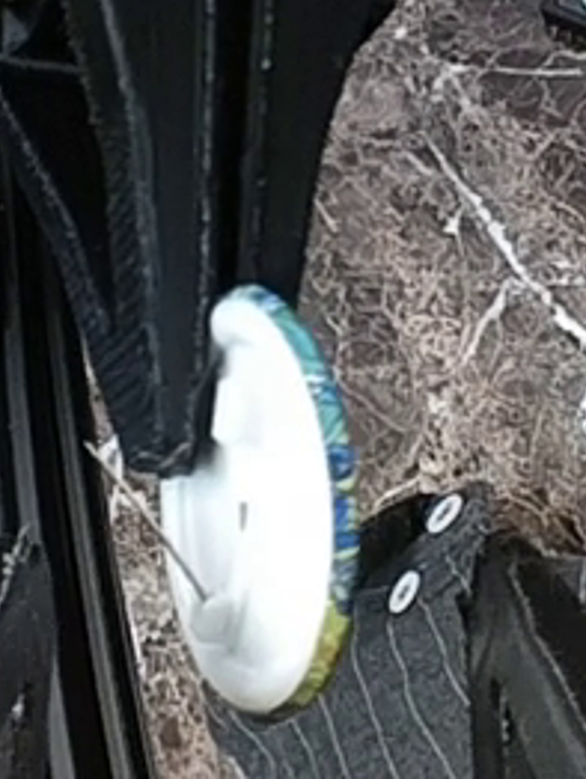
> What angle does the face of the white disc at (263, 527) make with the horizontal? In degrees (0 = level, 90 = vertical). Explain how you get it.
Normal (right, down, forward): (-0.85, 0.03, -0.52)
Up: (-0.35, -0.43, -0.83)
Result: 44°
